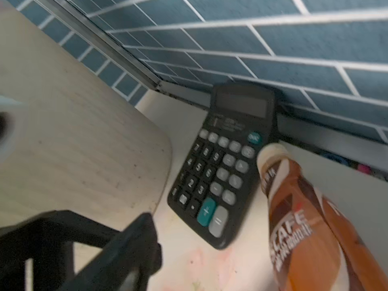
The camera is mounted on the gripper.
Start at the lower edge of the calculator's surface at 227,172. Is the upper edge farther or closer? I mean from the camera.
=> Farther
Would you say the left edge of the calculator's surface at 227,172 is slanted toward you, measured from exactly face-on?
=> Nope
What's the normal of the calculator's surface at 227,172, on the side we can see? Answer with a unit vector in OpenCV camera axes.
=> [-0.76, -0.37, -0.54]
